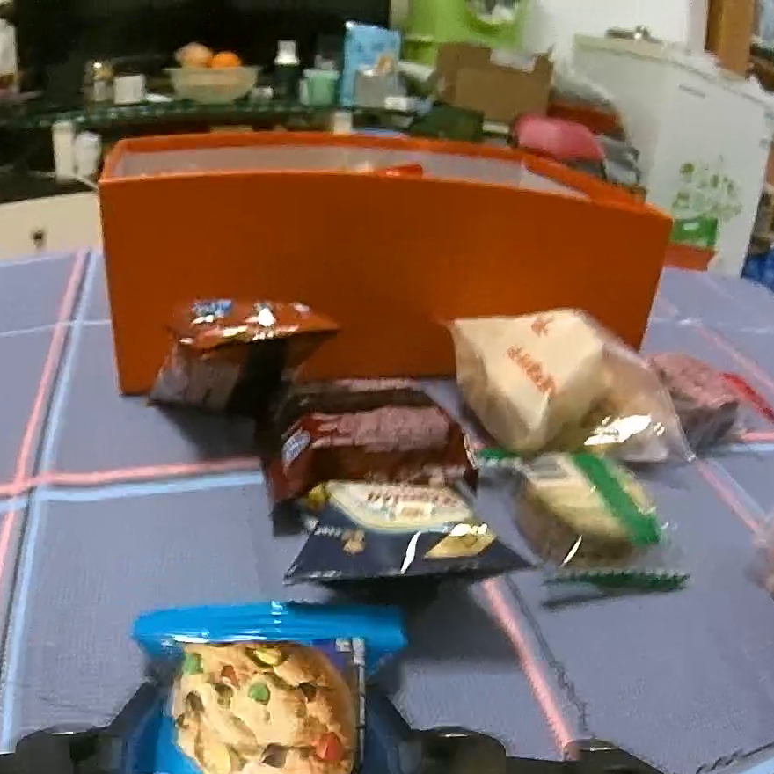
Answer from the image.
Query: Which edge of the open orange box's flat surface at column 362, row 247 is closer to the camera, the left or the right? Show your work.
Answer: Normal (right, down, forward): [0.29, 0.48, -0.83]
Result: Left
